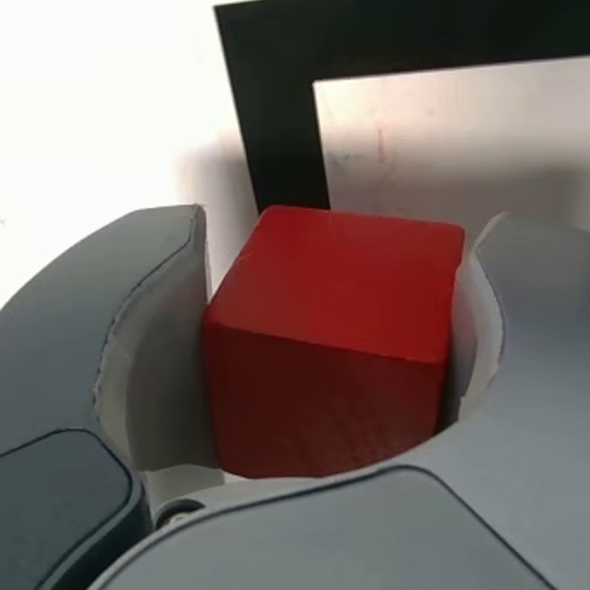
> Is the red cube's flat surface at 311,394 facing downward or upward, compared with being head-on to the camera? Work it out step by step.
Normal (right, down, forward): (-0.25, 0.52, -0.82)
Result: downward
